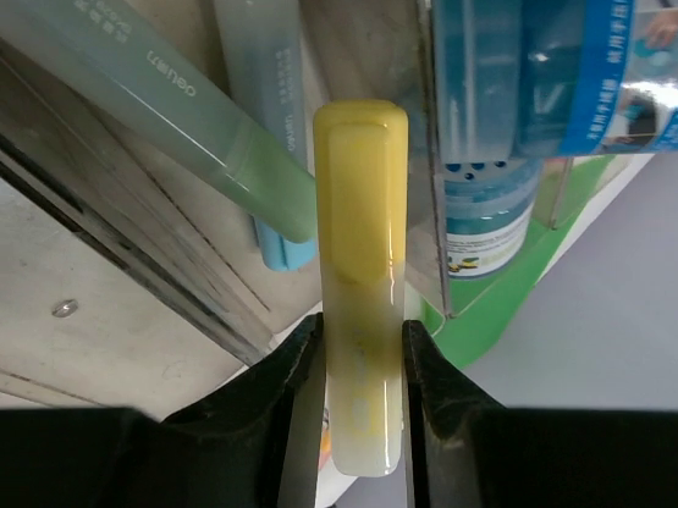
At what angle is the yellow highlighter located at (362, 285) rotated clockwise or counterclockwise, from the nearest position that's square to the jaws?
1° CW

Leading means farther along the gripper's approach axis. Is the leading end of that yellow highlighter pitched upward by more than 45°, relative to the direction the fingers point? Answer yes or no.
yes

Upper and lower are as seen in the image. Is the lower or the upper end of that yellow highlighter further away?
lower

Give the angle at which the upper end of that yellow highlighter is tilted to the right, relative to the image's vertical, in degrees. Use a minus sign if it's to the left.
0

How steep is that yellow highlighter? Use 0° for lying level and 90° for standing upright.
20°

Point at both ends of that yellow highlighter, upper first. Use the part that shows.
(362, 100) and (362, 476)

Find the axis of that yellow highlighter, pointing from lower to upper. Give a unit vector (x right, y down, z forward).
(-0.02, -0.91, -0.42)

